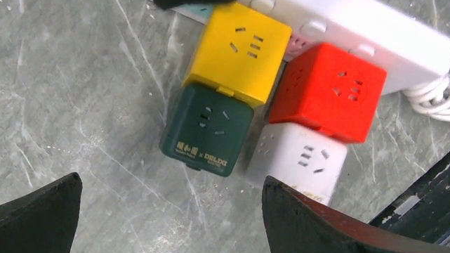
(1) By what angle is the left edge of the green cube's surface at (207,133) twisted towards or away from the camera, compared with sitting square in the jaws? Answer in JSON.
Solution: {"direction": "towards", "degrees": 6}
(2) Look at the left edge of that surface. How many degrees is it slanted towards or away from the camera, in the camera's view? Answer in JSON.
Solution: {"direction": "towards", "degrees": 10}
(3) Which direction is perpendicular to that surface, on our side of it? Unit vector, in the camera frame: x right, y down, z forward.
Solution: x=0.23, y=0.03, z=-0.97
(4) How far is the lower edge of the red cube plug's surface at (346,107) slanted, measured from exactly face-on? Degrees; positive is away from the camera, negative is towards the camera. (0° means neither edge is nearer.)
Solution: -4
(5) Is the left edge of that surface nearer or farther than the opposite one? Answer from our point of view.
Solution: Nearer
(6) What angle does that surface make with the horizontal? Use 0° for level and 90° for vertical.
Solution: 4°
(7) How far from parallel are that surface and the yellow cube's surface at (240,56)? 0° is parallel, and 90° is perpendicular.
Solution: 0°
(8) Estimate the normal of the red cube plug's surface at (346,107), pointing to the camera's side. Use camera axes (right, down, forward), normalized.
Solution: x=0.25, y=-0.02, z=-0.97
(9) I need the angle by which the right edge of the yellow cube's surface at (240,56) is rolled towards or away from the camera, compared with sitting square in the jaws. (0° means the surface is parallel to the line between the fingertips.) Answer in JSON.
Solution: {"direction": "away", "degrees": 6}
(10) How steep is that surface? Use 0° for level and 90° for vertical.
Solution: 4°
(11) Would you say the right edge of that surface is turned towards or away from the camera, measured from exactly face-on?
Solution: Away
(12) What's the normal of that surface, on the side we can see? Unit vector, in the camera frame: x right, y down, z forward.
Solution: x=0.24, y=-0.01, z=-0.97
